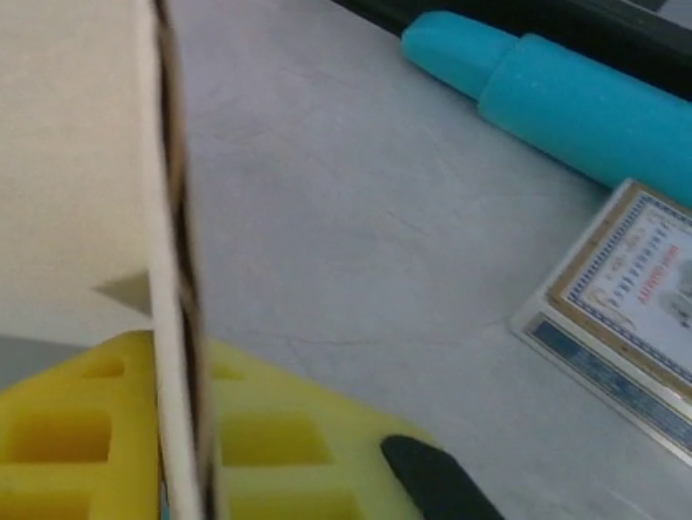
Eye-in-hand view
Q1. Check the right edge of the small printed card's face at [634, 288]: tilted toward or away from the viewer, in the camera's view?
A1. Away

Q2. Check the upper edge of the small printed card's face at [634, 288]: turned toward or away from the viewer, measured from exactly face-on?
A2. Away

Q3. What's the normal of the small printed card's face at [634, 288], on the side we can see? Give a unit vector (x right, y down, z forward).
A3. (0.24, -0.54, -0.81)

